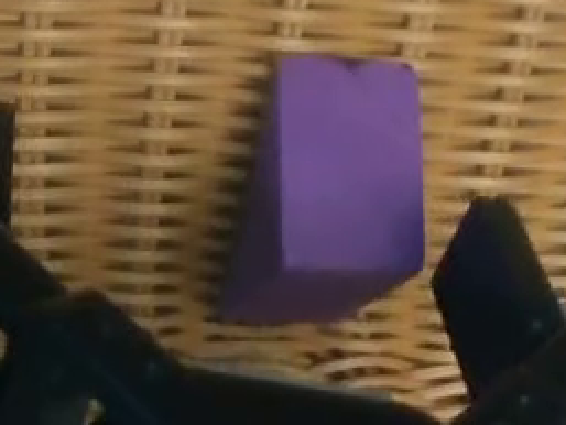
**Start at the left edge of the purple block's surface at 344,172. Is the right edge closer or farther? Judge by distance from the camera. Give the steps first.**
Normal (right, down, forward): x=0.33, y=-0.34, z=-0.88
Result: farther

